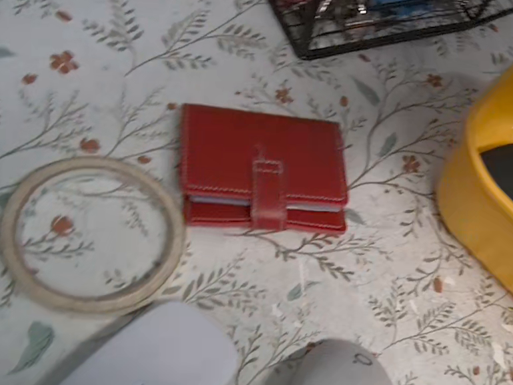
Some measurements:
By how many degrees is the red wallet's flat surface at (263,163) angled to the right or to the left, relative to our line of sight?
right by 12 degrees

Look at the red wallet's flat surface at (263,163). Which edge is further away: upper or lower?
upper

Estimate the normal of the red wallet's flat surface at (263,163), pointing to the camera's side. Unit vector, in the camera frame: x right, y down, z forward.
x=0.15, y=-0.55, z=-0.82

